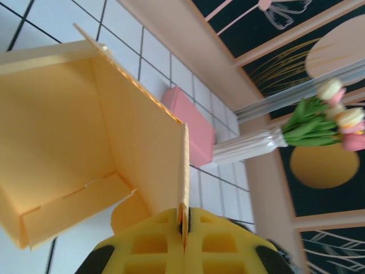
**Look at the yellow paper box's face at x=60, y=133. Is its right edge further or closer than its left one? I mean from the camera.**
further

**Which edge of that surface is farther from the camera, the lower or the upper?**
lower

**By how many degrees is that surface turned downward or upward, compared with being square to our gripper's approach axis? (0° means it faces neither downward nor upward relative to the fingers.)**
15 degrees down

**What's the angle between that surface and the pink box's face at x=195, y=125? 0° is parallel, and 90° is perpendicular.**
50 degrees

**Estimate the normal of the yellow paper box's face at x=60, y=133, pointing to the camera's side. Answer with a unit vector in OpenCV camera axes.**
[0.60, 0.52, -0.60]

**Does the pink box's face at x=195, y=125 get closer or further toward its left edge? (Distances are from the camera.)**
closer

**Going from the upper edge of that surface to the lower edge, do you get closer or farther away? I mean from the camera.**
closer

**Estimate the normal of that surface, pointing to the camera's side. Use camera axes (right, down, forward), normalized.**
[0.78, -0.31, -0.54]

